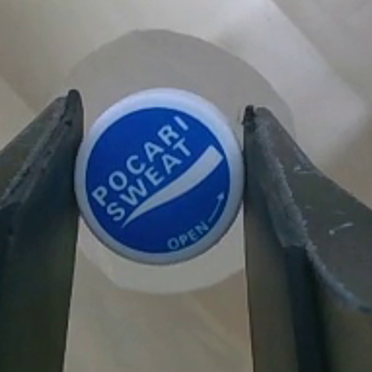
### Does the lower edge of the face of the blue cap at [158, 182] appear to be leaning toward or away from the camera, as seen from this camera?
Away from the camera.

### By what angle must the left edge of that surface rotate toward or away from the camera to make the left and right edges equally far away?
Turn it 3 degrees toward the camera.

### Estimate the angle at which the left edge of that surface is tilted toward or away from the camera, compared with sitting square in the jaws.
0 degrees.

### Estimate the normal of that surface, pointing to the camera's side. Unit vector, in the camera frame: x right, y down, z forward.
(-0.02, 0.16, -0.99)

